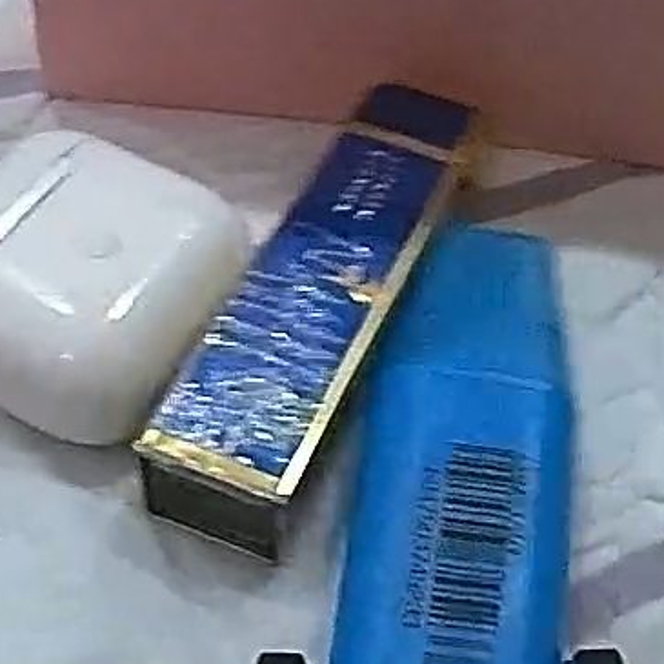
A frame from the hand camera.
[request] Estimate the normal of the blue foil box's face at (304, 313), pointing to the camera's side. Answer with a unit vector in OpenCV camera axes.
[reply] (0.09, -0.62, -0.78)
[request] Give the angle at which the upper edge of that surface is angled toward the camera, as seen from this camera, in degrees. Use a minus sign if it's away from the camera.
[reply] -39
